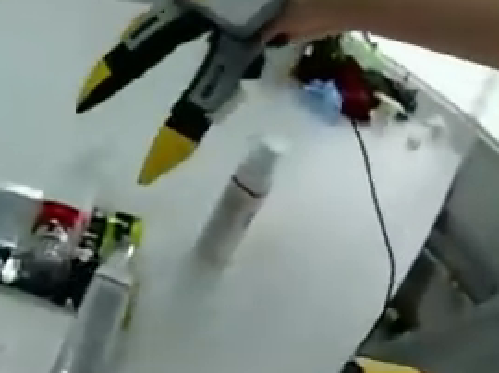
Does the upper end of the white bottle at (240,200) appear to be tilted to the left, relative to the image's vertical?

no

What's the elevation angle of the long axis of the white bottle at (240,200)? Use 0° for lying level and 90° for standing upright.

89 degrees

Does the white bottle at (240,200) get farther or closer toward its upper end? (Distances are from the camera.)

closer

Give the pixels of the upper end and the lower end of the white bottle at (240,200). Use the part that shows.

(272,140) and (206,259)

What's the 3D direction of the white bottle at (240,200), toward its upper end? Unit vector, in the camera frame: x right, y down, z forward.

[0.44, -0.77, -0.46]

